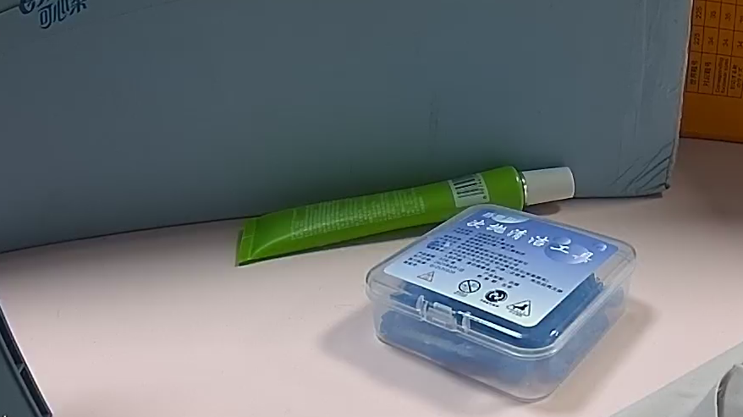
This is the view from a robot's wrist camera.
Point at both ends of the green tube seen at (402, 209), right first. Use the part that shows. (574, 176) and (233, 250)
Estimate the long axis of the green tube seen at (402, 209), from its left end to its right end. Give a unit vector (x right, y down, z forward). (0.98, -0.21, -0.02)
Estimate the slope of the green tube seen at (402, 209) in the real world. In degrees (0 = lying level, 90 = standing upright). 5°
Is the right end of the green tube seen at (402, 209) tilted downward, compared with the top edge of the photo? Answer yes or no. no
